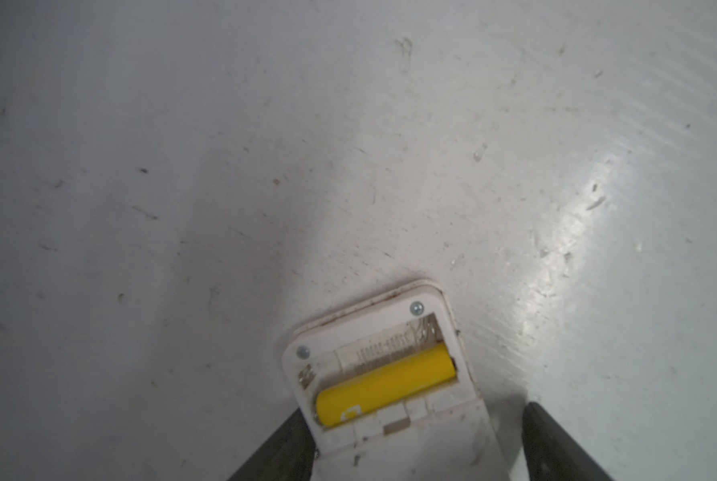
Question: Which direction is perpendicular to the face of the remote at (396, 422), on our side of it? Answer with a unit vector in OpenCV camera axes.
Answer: (-0.23, -0.11, -0.97)

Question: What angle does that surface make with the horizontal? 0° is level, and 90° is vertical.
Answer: 10 degrees.

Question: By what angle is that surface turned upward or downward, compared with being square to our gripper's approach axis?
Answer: 29 degrees up.

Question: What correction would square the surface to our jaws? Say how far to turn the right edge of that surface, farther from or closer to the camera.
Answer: Turn it 3 degrees farther from the camera.

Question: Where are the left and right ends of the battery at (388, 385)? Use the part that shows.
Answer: (317, 416) and (451, 358)

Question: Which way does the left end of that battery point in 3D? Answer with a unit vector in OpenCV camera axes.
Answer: (-0.91, 0.38, 0.16)

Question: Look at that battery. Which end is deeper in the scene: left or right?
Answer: Left.

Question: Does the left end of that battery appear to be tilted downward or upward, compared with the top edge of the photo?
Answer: Down.

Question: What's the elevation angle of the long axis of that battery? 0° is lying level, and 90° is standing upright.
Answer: 4 degrees.

